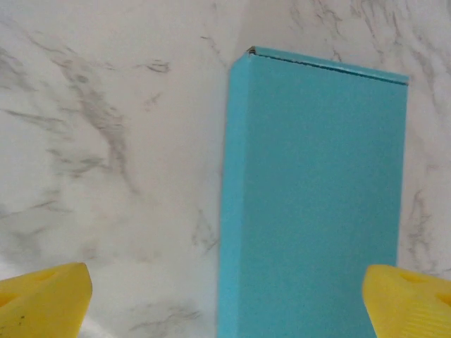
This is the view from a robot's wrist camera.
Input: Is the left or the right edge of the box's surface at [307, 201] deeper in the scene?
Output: right
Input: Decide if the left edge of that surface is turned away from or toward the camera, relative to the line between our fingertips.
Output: toward
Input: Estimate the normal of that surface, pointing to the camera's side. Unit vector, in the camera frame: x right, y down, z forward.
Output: x=0.32, y=0.02, z=-0.95
